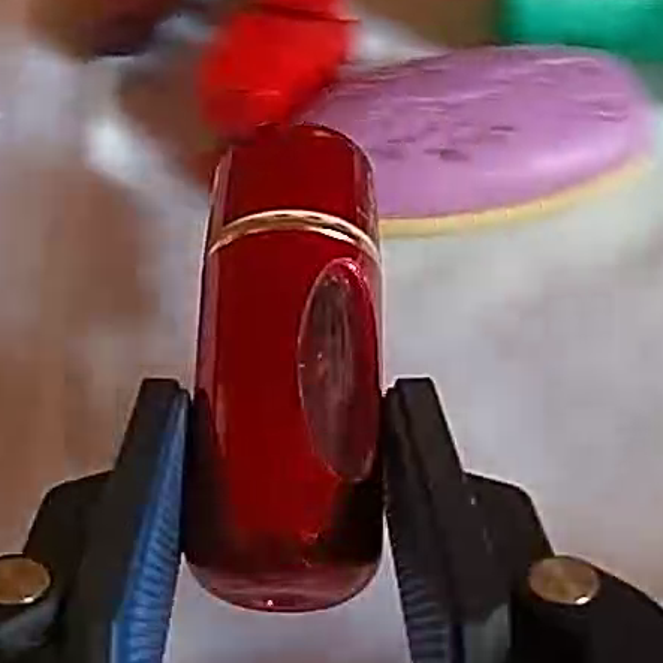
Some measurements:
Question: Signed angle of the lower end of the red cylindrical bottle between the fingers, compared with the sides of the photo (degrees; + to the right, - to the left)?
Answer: -2

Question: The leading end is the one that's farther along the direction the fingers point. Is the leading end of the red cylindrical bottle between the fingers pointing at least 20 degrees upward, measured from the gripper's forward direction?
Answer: yes

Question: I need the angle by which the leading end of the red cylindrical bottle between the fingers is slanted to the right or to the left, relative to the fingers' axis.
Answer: 3 degrees to the right

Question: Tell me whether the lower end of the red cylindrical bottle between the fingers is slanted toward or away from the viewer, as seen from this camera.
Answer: toward the viewer

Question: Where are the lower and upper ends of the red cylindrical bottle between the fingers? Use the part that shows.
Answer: 281,610 and 298,124

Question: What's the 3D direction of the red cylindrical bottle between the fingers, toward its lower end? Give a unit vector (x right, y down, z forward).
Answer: x=-0.01, y=0.88, z=-0.47

